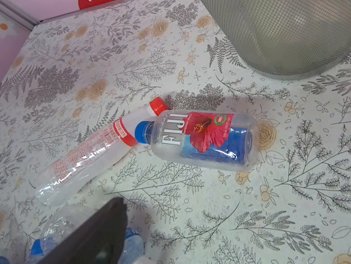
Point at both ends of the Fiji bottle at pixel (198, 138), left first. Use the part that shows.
(135, 129) and (257, 147)
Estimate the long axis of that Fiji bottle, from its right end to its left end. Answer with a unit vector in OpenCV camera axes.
x=-0.79, y=-0.13, z=0.60
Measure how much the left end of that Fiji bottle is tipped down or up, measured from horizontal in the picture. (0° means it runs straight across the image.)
8 degrees up
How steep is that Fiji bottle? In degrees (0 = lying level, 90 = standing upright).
1 degree
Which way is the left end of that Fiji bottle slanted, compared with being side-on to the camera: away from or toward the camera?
away from the camera
